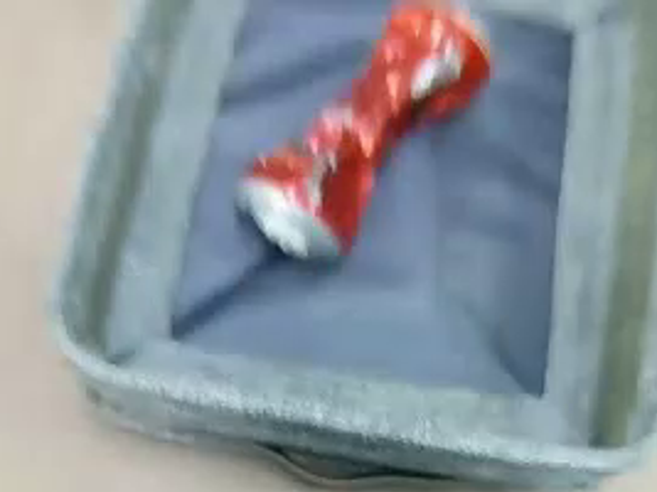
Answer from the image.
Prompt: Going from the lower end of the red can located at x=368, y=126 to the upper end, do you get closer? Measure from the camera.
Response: No

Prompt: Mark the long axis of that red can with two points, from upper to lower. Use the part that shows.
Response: x=473, y=19 and x=267, y=237

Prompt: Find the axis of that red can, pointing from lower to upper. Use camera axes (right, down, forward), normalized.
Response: [0.58, -0.70, 0.42]

